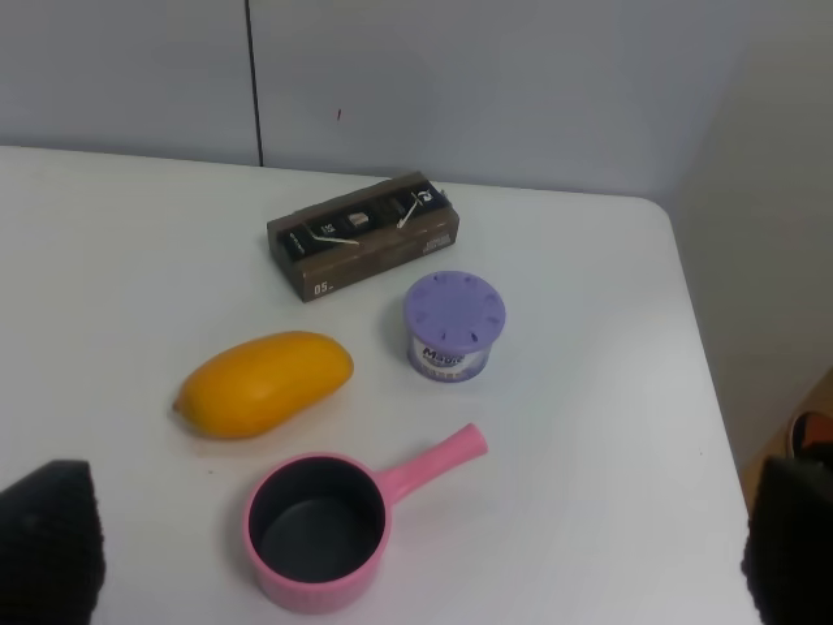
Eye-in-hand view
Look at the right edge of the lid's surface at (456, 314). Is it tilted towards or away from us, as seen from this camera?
Away.
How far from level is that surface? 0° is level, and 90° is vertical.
3°.
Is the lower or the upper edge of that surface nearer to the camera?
Lower.
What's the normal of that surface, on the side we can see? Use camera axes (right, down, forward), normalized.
(0.08, -0.60, -0.80)
